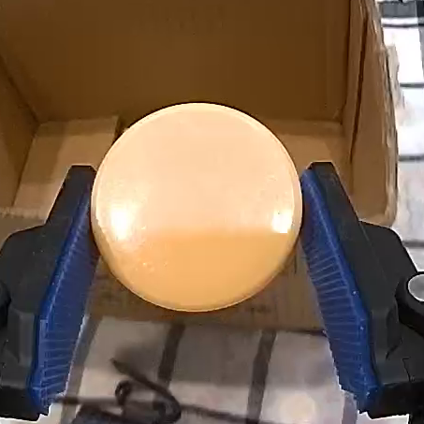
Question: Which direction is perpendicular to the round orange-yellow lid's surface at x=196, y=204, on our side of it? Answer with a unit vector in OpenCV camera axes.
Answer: x=0.00, y=-0.34, z=-0.94

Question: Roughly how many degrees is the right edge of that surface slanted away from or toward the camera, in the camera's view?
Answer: 1° toward

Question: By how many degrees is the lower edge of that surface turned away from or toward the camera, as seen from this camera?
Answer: 21° toward

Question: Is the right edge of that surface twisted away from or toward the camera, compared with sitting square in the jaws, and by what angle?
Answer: 1° toward

